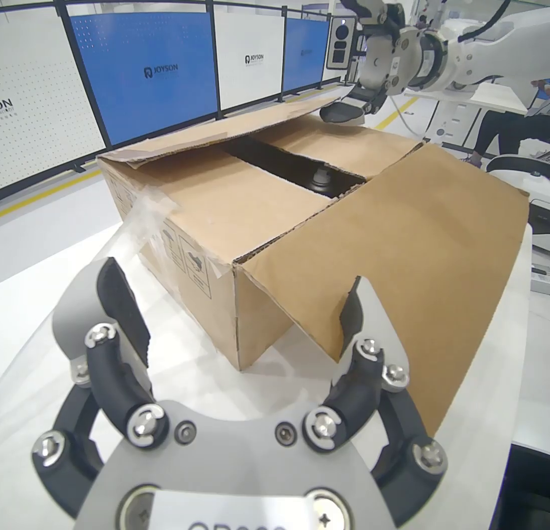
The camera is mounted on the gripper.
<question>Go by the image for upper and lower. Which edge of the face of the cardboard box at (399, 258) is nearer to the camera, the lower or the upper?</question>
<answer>lower</answer>
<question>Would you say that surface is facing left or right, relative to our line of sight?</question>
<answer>right</answer>
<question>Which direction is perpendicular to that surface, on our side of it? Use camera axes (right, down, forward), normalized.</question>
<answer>x=0.23, y=-0.55, z=-0.80</answer>
